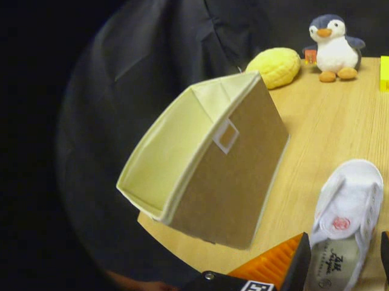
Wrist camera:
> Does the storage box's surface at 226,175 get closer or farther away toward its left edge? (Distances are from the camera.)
closer
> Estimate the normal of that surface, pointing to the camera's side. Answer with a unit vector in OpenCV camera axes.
x=0.61, y=0.04, z=-0.79
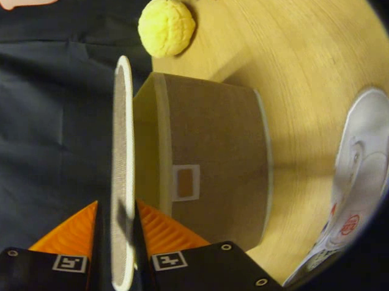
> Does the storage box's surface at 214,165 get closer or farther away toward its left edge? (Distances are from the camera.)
closer
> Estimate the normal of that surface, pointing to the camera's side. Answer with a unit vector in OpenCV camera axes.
x=0.57, y=-0.15, z=-0.81
